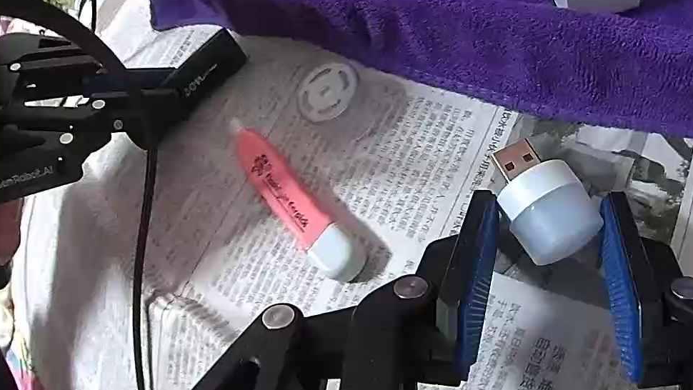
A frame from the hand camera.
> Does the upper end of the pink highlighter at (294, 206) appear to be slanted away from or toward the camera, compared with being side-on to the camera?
away
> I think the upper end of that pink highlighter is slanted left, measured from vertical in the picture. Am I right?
yes
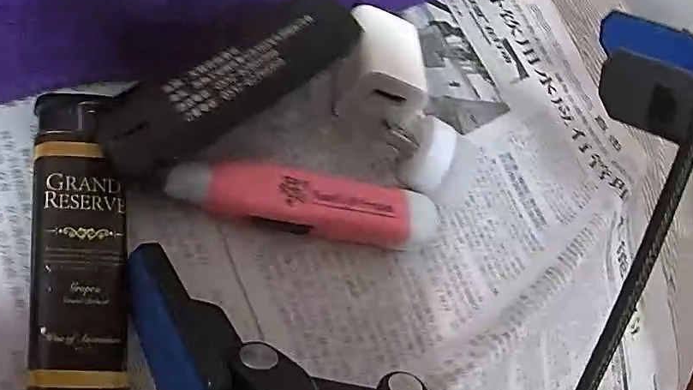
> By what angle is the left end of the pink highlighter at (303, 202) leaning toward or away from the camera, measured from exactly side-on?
28° toward
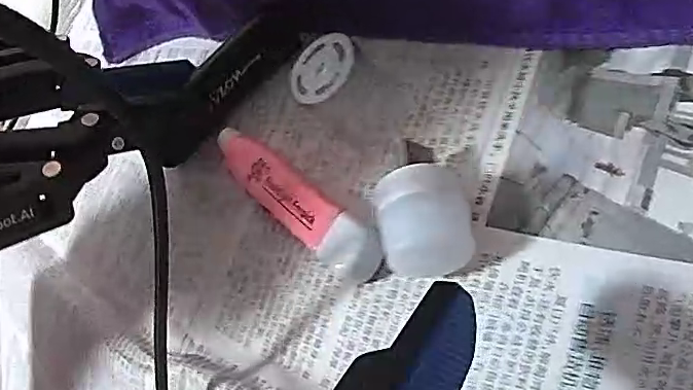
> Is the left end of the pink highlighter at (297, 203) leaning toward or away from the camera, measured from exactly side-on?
away
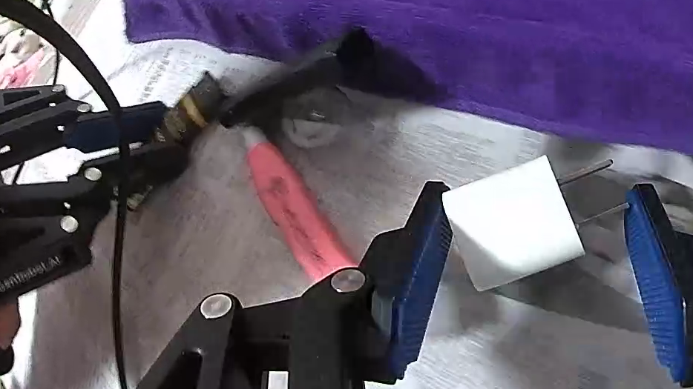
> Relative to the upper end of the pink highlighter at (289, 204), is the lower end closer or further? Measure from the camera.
closer
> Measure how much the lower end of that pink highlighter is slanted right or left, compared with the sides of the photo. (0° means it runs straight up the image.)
31° right
